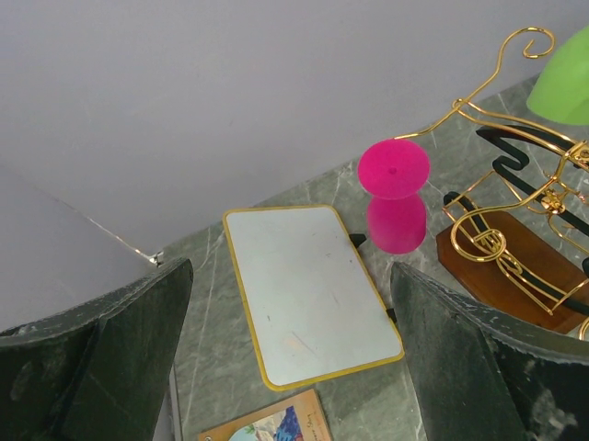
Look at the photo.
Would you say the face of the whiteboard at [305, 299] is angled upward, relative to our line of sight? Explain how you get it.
Normal (right, down, forward): x=0.25, y=-0.67, z=-0.70
Result: yes
